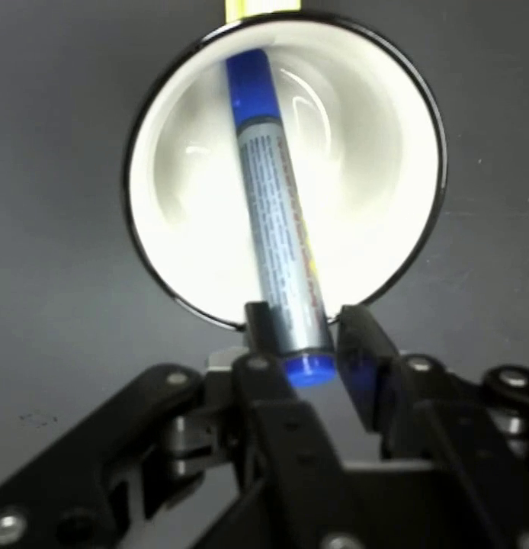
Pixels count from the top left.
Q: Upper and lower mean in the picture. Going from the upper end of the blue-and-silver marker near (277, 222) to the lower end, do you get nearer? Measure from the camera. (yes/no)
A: yes
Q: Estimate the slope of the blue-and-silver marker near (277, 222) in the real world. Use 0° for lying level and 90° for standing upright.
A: 41°
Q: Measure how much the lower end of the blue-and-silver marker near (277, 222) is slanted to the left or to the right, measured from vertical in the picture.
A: 12° to the right
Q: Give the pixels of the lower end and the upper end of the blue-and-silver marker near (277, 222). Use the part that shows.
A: (313, 384) and (241, 52)
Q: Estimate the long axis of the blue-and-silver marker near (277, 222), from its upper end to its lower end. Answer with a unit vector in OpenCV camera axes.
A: x=0.19, y=0.93, z=-0.31
